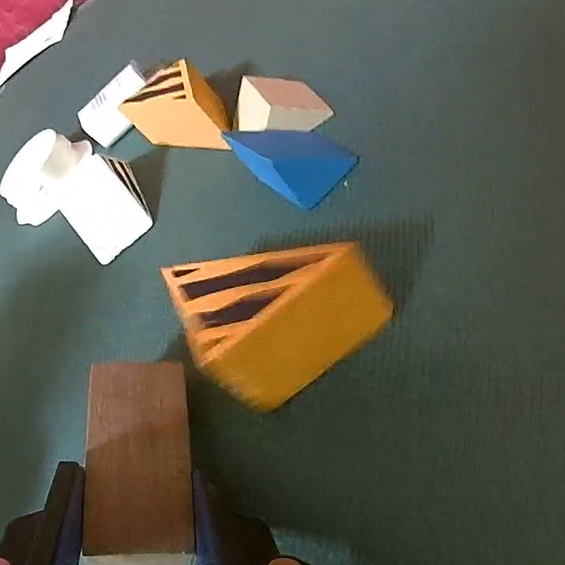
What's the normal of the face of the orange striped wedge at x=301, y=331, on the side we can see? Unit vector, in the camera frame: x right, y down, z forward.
(0.41, 0.49, -0.77)
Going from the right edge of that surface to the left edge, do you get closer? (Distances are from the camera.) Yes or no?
yes
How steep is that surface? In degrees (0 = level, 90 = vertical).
81°
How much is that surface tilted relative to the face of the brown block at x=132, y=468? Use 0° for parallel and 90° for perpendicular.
78°
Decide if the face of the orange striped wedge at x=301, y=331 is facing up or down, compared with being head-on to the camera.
down
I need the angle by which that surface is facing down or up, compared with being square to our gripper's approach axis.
23° down
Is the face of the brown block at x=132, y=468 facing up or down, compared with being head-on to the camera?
up
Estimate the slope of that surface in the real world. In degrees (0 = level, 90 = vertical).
37°
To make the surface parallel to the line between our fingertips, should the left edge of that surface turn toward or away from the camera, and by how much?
turn it 4° toward the camera
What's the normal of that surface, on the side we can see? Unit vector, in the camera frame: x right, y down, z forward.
(0.16, -0.73, -0.66)
